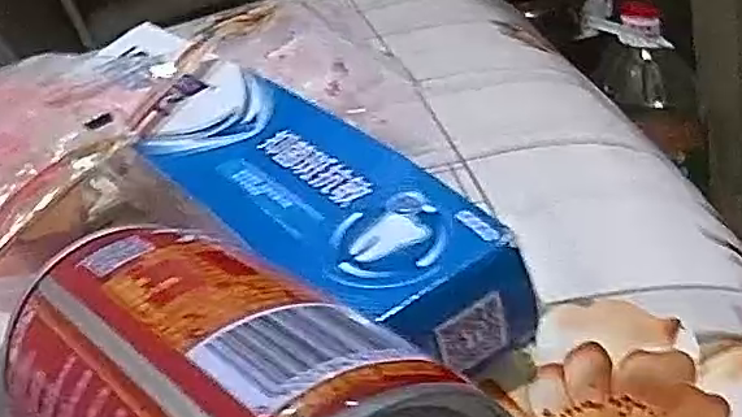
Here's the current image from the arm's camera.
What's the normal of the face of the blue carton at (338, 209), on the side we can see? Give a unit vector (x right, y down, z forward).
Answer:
[-0.25, -0.74, -0.62]
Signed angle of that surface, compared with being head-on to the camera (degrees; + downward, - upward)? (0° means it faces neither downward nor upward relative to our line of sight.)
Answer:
-50
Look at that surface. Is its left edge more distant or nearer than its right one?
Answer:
More distant.
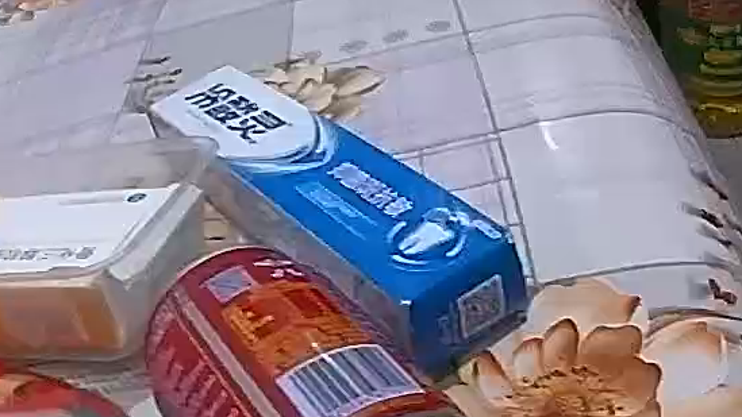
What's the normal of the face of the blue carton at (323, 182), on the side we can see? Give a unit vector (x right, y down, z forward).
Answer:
[-0.20, -0.78, -0.59]
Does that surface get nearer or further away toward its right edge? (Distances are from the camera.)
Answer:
Nearer.
